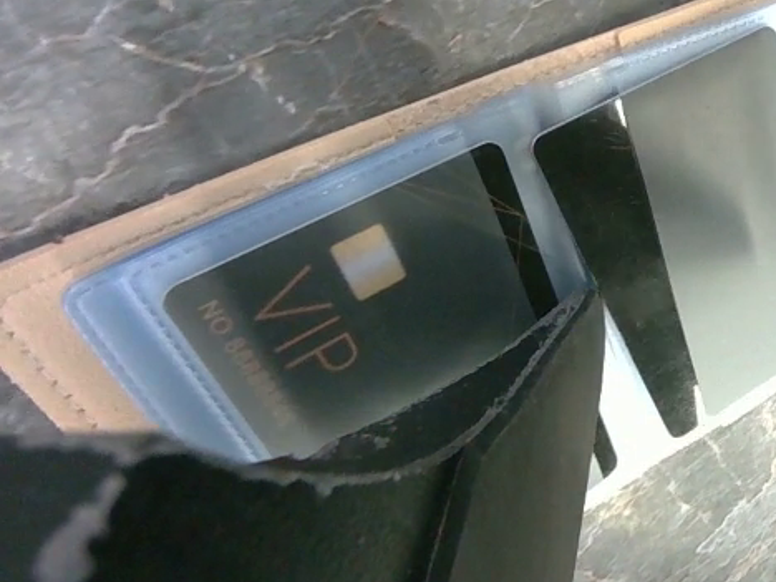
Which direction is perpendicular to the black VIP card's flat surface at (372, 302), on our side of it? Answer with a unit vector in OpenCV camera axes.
x=0.22, y=0.32, z=-0.92
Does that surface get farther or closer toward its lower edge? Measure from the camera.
farther
